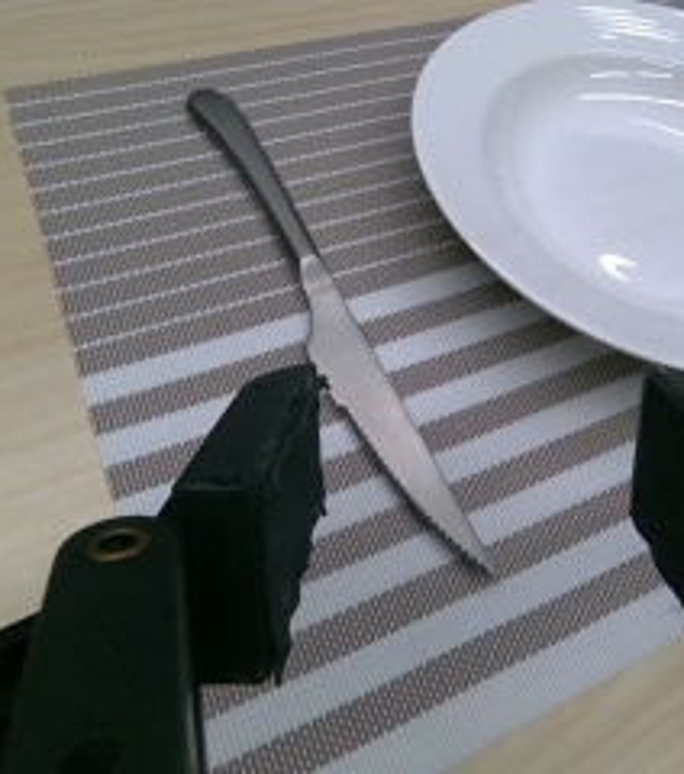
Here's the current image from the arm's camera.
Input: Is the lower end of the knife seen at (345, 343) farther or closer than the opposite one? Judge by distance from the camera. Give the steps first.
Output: Ends: lower (469, 585); upper (212, 83)
Axis, upper to lower (right, down, forward): [0.39, 0.80, -0.45]
Result: Closer
